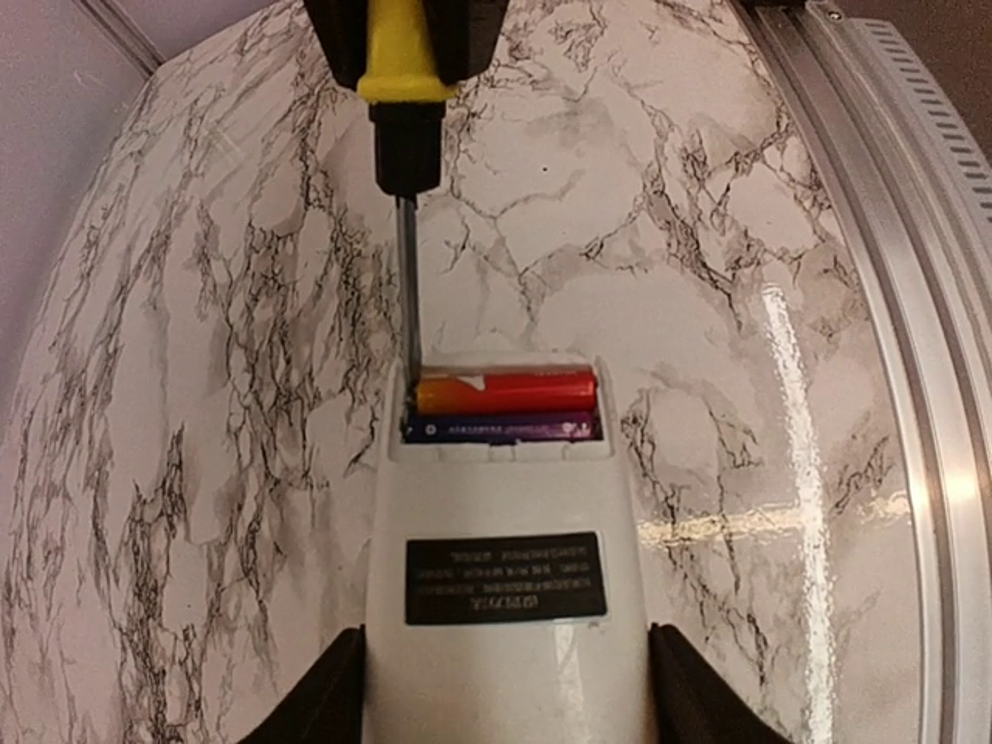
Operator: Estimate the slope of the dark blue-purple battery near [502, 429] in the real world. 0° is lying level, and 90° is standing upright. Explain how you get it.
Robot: Ends: right [600, 426]; left [405, 431]
Axis, left to right (right, down, forward): [1.00, -0.02, 0.02]
Up: [-0.28, -0.36, -0.89]
Result: 17°
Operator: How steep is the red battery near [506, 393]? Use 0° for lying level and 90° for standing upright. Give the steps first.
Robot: Ends: left [417, 397]; right [596, 389]
Axis, right to left (right, down, forward): [-1.00, 0.04, -0.03]
Up: [-0.28, -0.36, -0.89]
Result: 17°
